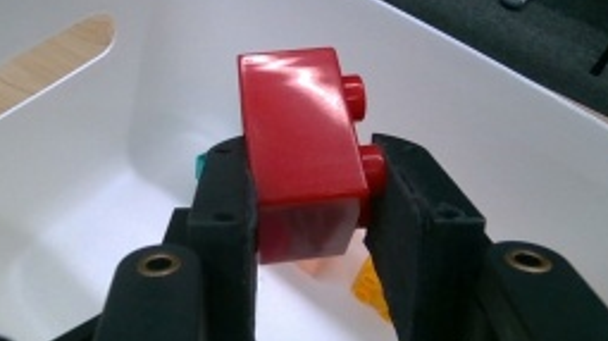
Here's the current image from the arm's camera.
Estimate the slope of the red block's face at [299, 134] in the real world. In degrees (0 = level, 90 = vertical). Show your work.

Normal (right, down, forward): (0.06, -0.44, -0.89)
Up: (0.11, -0.57, -0.81)
Result: 9 degrees.

